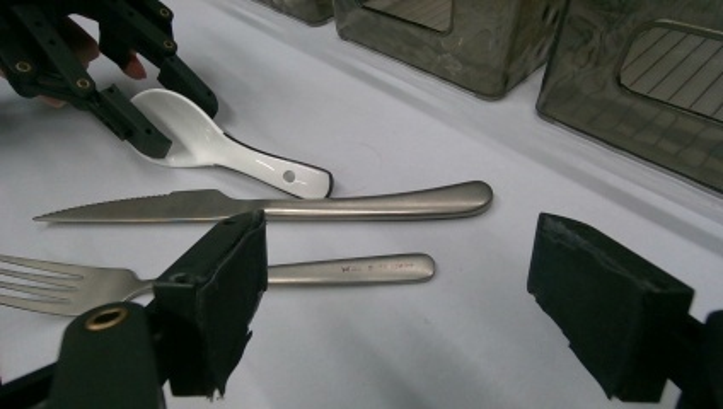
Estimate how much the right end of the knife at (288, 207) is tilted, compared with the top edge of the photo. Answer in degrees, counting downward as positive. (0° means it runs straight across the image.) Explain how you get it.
Ends: right (492, 206); left (34, 209)
Result: 0
